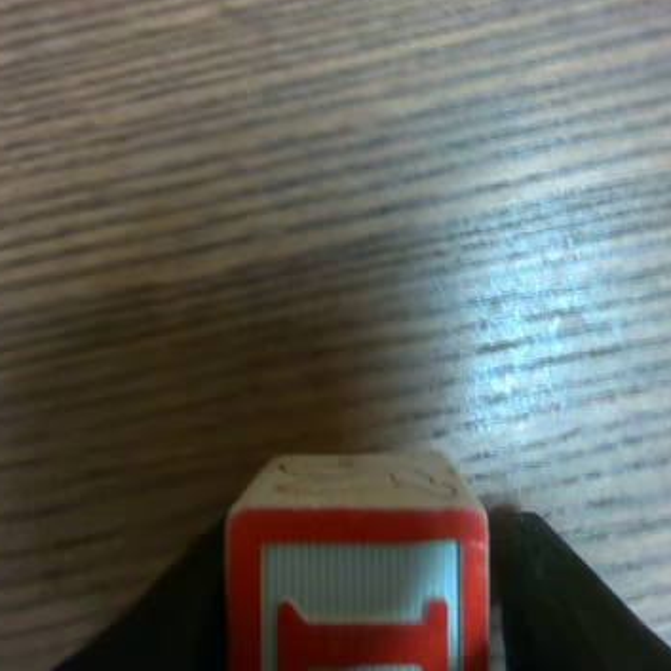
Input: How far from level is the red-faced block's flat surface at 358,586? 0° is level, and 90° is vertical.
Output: 2 degrees
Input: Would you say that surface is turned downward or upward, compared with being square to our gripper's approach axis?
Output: up
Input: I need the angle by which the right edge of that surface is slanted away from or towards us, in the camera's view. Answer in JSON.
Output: {"direction": "none", "degrees": 0}
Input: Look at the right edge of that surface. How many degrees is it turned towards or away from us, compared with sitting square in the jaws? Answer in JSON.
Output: {"direction": "away", "degrees": 1}
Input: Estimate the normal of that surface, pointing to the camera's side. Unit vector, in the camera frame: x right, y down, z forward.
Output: [-0.04, -0.01, -1.00]
